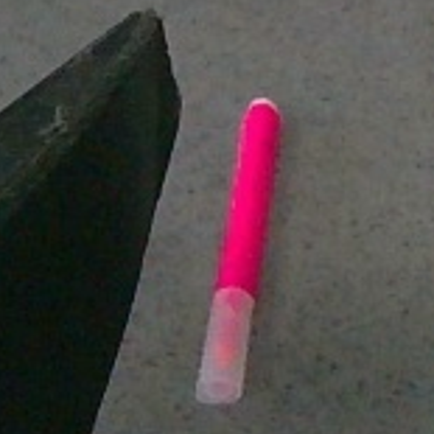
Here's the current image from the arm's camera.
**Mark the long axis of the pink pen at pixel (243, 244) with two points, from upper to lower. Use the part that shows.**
(266, 99) and (217, 402)

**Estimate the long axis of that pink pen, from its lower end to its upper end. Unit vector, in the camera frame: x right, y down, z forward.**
x=0.12, y=-0.79, z=0.59

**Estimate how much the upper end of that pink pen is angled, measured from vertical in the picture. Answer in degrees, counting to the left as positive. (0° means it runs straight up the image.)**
-9

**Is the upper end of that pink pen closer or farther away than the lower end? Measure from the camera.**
farther away

